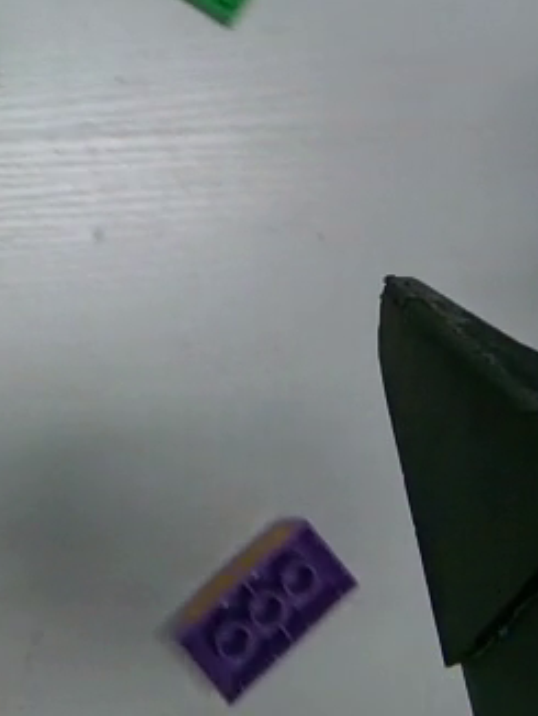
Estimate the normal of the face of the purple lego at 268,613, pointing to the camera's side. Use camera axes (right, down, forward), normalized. [0.27, 0.03, -0.96]
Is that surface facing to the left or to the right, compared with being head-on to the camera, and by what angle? 16 degrees right.
